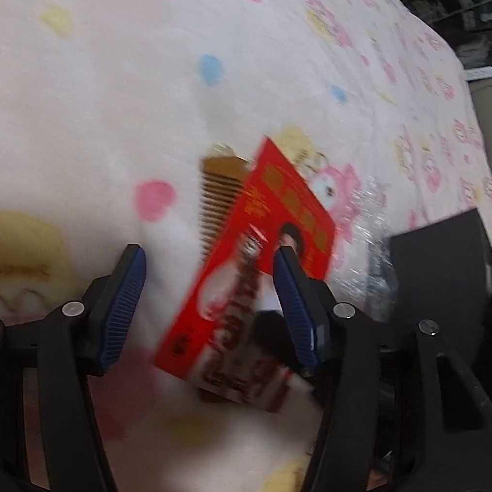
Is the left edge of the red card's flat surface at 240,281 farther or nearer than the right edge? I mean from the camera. Nearer.
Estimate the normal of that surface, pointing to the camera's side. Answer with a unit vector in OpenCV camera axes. [0.70, -0.09, -0.71]
